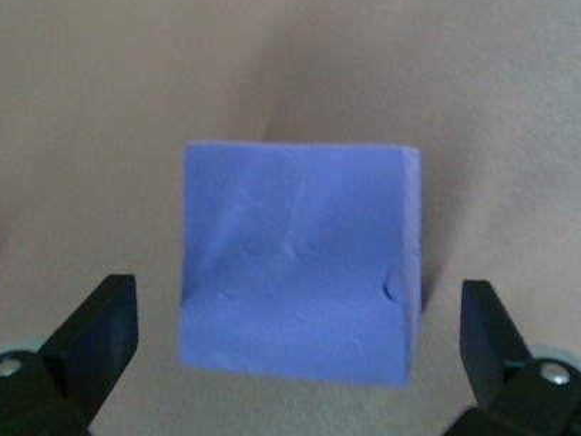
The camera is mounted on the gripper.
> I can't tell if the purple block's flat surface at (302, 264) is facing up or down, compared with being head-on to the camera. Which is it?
down
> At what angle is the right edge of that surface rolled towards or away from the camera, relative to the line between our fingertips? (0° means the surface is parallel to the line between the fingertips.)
11 degrees towards
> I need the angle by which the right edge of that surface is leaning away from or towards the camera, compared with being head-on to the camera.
15 degrees towards
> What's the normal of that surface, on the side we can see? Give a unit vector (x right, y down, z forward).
x=-0.28, y=0.13, z=-0.95
